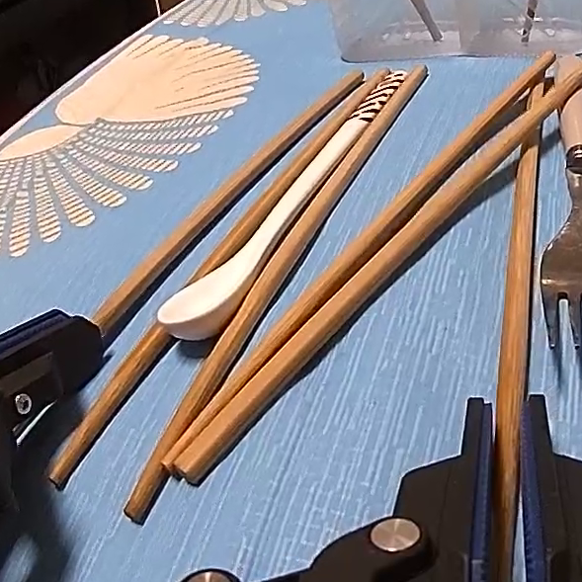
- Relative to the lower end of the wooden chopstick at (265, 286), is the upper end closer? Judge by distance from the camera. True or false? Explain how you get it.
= Ends: upper (426, 68); lower (128, 517)
Axis, lower to upper (right, down, forward): (0.42, -0.66, 0.62)
Result: false
